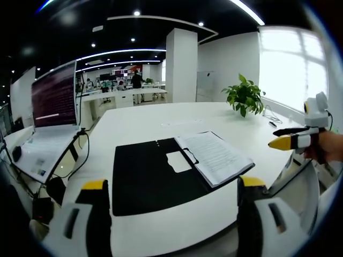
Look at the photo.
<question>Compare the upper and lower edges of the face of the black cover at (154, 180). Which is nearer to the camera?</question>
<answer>The lower edge.</answer>
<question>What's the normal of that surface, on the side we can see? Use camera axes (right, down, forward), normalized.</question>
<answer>[0.01, -0.91, -0.42]</answer>
